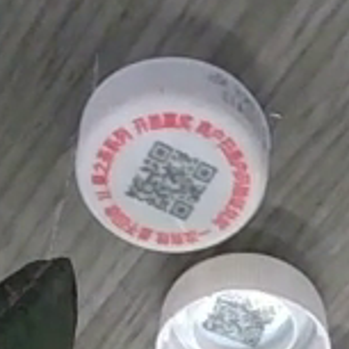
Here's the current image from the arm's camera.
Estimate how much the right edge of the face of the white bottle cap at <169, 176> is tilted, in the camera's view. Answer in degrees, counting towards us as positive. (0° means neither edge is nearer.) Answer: 4
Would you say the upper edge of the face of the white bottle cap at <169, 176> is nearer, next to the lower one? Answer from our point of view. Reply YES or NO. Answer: YES
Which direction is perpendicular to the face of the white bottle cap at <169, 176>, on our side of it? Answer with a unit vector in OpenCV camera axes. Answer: (-0.06, 0.53, -0.84)
